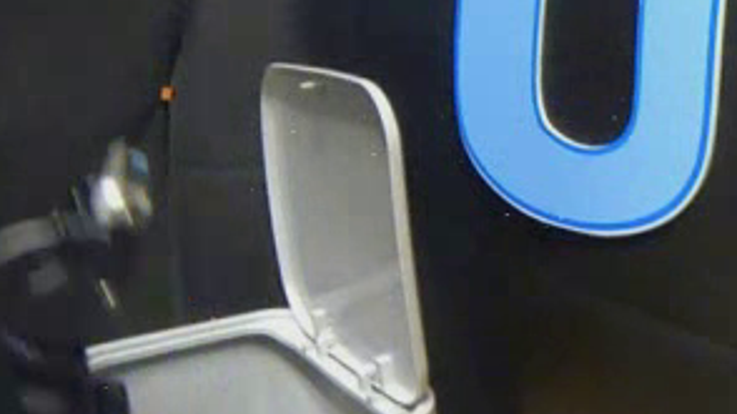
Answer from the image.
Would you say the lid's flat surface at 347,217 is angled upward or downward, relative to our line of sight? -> Downward.
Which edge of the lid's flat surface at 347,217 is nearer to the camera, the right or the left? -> The right edge.
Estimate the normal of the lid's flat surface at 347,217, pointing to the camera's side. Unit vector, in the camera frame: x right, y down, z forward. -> x=-0.89, y=0.21, z=-0.40
